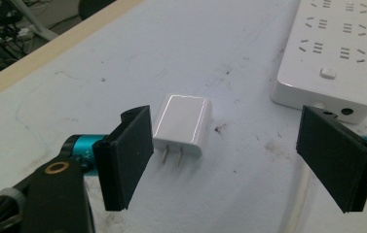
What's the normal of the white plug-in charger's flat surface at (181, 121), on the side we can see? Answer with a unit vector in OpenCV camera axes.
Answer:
(-0.17, -0.54, -0.82)
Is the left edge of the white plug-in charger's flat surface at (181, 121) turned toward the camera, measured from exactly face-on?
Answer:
no
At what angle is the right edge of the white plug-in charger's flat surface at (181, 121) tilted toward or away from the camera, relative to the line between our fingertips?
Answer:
5° toward
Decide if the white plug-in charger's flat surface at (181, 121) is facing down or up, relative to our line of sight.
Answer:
up
